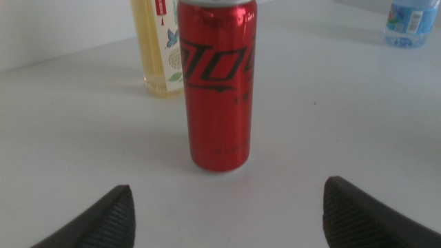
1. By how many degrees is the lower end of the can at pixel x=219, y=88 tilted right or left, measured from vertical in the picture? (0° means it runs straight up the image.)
Left by 1°
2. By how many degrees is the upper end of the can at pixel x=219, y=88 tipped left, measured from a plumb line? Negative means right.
-1
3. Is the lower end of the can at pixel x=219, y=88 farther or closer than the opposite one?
Farther
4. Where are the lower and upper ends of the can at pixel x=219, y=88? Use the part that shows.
x=218, y=171 and x=220, y=0
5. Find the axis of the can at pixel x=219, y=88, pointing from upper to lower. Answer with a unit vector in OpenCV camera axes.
x=-0.01, y=0.78, z=0.63
